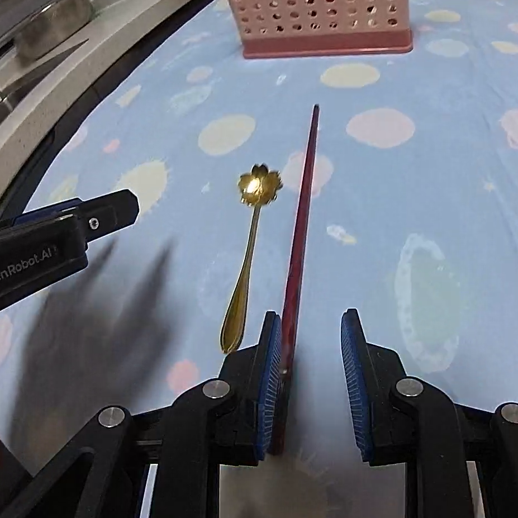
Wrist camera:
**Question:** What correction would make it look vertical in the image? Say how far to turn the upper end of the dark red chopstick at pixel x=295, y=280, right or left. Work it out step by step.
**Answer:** Ends: upper x=315, y=105; lower x=276, y=454
Result: Turn it left by 6°

